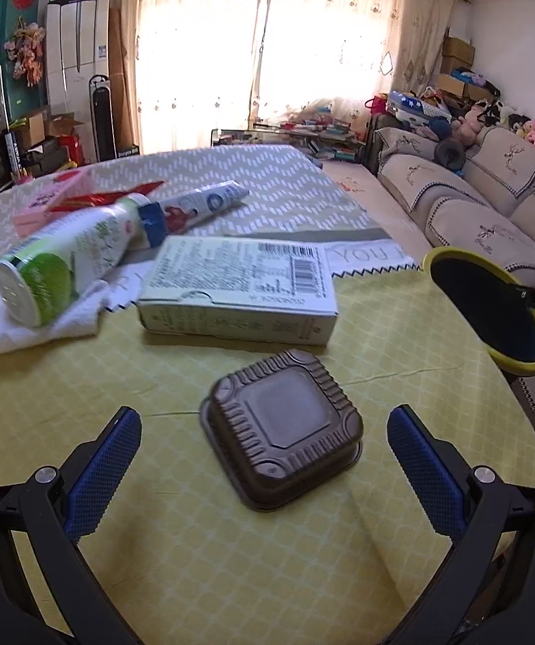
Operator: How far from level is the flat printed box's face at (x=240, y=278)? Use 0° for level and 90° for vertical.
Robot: 4°
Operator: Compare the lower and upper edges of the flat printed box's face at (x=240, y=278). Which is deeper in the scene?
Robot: the upper edge
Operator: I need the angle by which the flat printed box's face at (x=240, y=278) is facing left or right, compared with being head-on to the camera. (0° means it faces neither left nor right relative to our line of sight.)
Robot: 5° right
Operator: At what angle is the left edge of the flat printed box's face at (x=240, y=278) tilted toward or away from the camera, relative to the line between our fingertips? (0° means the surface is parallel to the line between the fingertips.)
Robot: 5° toward the camera
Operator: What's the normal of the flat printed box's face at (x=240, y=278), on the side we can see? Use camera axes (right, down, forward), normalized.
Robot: x=0.13, y=-0.63, z=-0.77
